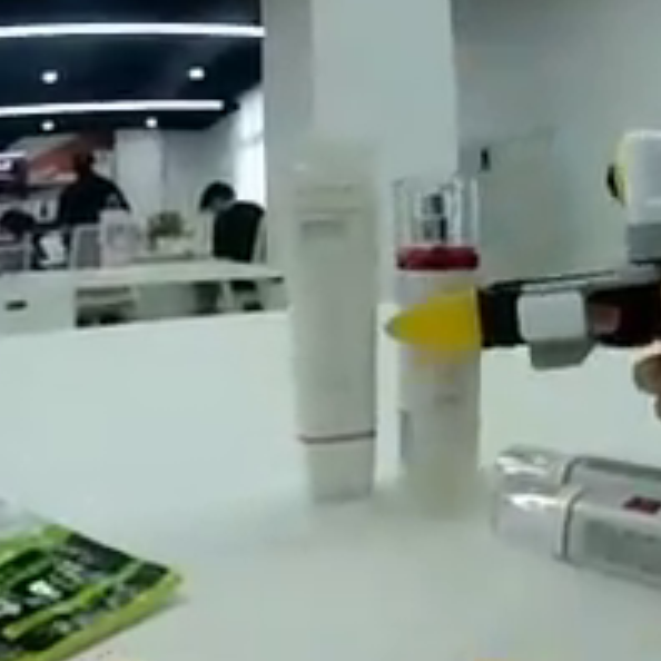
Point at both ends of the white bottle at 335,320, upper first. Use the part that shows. 330,141 and 339,499
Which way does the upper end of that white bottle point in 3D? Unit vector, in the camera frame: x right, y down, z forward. (-0.02, -0.99, -0.13)
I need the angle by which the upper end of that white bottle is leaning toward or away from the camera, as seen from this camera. 7° toward
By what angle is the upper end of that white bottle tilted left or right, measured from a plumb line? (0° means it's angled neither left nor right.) 0°
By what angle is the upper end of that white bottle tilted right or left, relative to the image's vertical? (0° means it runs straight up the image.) 1° left
